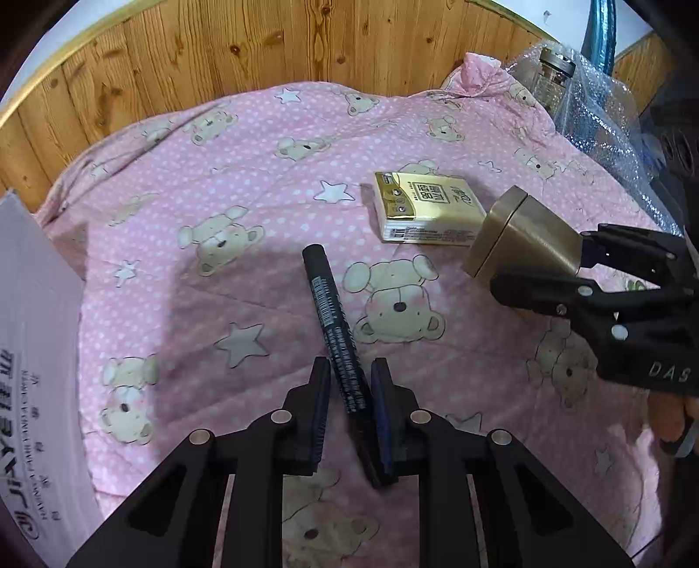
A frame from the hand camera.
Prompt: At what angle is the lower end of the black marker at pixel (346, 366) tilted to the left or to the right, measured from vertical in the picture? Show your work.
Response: Ends: lower (382, 486); upper (312, 244)
Result: 16° to the right

